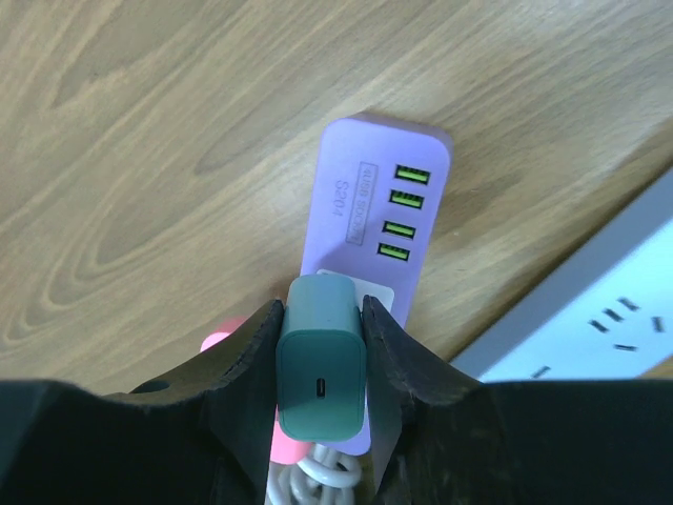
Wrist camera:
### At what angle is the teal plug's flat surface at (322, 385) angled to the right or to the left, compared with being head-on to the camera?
To the left by 3°.

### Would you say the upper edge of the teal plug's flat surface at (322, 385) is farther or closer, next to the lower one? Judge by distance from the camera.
Closer.

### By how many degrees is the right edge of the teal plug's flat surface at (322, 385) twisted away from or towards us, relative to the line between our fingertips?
Towards us by 1°.

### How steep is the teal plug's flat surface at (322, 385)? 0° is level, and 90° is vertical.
15°.

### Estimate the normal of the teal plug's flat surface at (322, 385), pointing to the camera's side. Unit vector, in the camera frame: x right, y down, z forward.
[-0.02, 0.34, -0.94]

